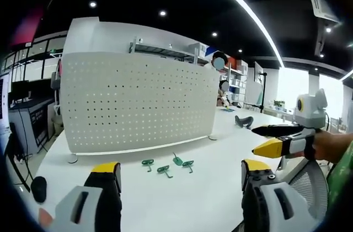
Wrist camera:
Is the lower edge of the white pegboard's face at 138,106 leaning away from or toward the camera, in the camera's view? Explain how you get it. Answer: Normal (right, down, forward): x=0.51, y=0.27, z=-0.82
Result: away
